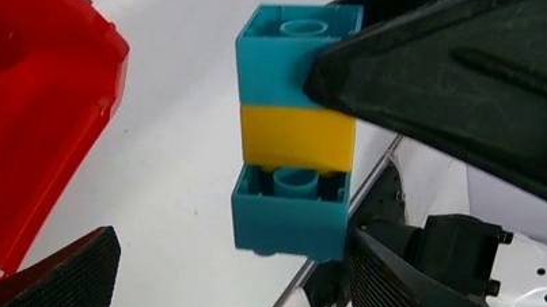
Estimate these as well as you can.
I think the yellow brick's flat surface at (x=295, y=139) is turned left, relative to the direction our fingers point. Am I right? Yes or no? yes
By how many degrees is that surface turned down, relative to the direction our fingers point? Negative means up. -22
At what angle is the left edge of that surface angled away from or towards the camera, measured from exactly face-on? 7 degrees away from the camera
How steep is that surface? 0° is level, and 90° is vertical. 63 degrees
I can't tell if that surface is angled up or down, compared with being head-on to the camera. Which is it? down
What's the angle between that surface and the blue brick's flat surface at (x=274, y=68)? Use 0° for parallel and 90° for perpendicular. 1 degree
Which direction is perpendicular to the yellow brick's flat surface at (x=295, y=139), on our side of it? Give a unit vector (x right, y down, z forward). [-0.15, 0.44, -0.89]
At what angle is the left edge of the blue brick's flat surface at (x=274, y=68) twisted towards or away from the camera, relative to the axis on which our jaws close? 9 degrees away from the camera
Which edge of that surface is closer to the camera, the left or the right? the right edge
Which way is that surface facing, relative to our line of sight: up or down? down
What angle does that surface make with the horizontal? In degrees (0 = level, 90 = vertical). 63 degrees
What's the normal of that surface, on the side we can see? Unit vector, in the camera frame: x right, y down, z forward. [-0.14, 0.45, -0.88]
